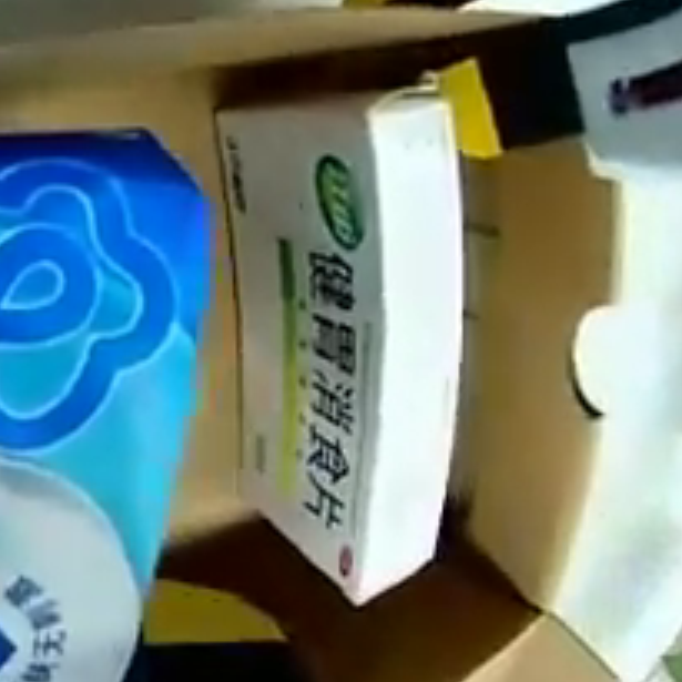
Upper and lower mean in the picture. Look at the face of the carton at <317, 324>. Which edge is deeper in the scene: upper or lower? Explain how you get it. Normal (right, down, forward): x=-0.75, y=0.24, z=-0.61
Result: Lower
